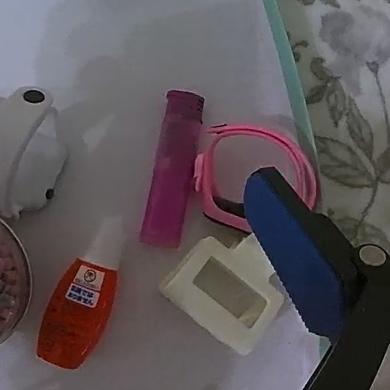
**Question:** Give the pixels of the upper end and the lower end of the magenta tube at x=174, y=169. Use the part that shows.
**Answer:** x=186, y=90 and x=158, y=248

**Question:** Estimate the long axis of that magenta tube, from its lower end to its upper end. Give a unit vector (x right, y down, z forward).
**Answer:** [0.15, -0.98, 0.16]

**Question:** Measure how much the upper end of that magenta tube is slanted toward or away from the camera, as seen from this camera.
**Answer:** 13 degrees away from the camera

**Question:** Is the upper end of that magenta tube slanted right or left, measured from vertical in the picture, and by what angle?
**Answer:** 10 degrees right

